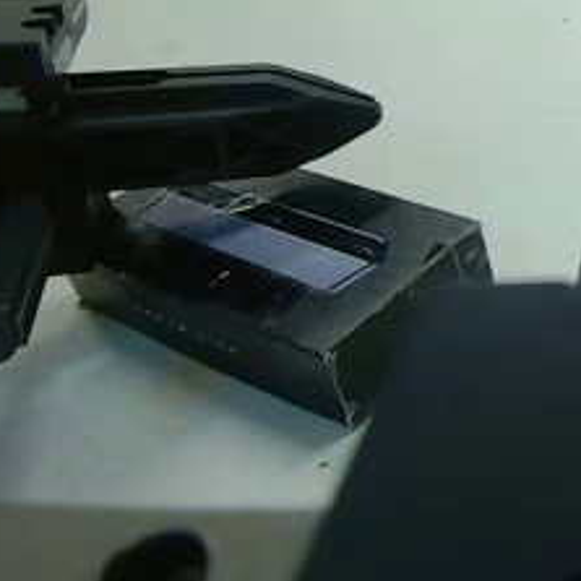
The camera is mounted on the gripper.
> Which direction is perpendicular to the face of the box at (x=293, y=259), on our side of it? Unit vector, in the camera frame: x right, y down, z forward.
x=-0.34, y=-0.70, z=-0.63
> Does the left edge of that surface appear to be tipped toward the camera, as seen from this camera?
no
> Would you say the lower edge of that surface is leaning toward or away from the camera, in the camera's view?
toward
